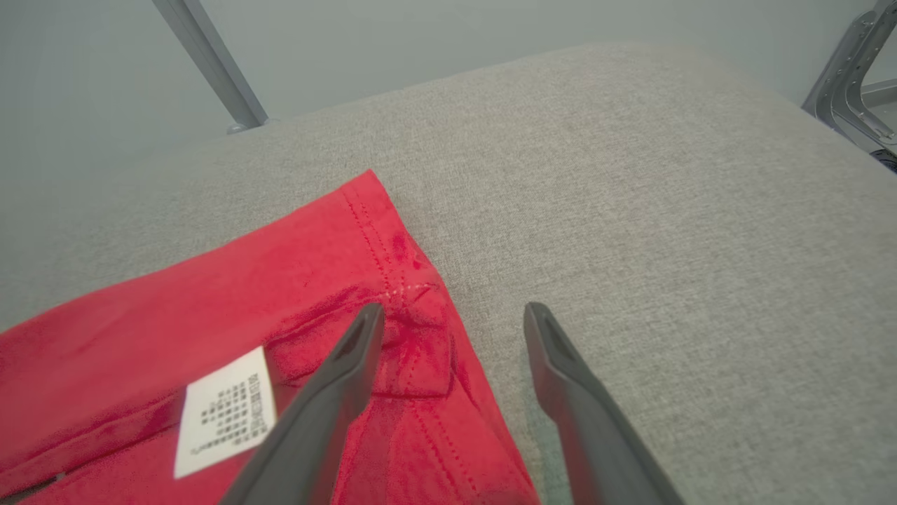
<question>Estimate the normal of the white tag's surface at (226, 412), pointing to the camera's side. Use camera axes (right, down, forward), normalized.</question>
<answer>[-0.13, -0.72, -0.68]</answer>
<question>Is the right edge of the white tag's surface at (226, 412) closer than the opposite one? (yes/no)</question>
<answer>Yes</answer>
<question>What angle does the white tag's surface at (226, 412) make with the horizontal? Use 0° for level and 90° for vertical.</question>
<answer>6 degrees</answer>
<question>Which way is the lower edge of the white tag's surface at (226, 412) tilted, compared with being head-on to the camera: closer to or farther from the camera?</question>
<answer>Closer to the camera</answer>
